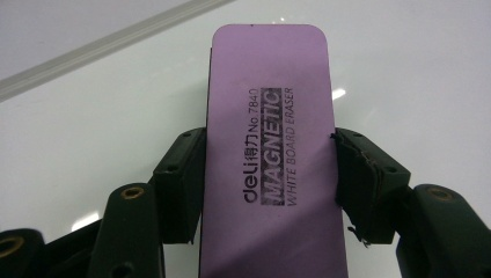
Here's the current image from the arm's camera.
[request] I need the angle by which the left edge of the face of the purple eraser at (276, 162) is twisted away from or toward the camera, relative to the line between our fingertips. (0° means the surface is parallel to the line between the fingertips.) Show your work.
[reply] Normal (right, down, forward): (-0.01, -0.29, -0.96)
Line between the fingertips: (1.00, 0.00, 0.00)
Result: Away by 1°
